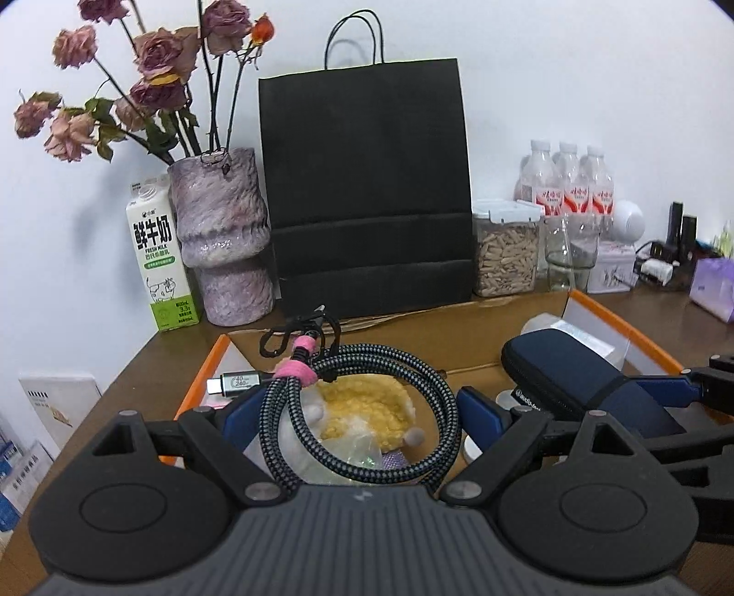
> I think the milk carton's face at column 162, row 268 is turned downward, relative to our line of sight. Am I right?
yes
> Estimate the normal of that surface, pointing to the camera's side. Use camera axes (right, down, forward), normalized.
(0.30, 0.32, -0.90)
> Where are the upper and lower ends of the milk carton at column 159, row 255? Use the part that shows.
column 144, row 181 and column 180, row 329
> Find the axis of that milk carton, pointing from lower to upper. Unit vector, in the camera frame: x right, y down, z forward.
(-0.11, -0.93, -0.36)
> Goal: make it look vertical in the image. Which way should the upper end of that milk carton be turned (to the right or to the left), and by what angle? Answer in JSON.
{"turn": "right", "degrees": 14}
